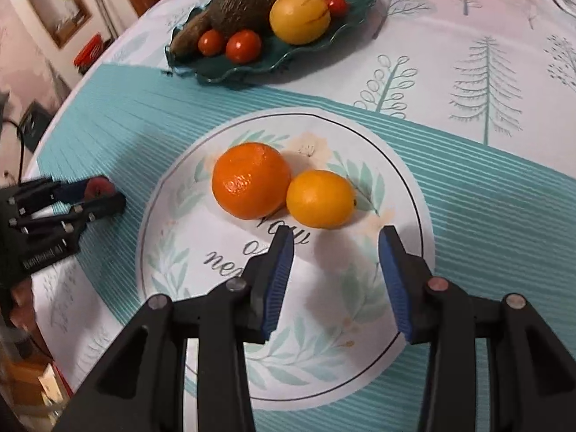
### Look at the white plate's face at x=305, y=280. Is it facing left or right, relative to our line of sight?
Left.

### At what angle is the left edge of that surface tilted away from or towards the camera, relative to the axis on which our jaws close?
Away from the camera by 7 deg.

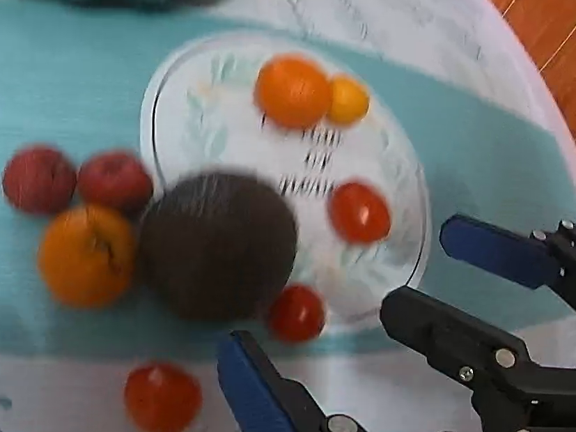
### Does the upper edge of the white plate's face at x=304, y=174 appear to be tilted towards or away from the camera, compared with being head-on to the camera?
Away from the camera.

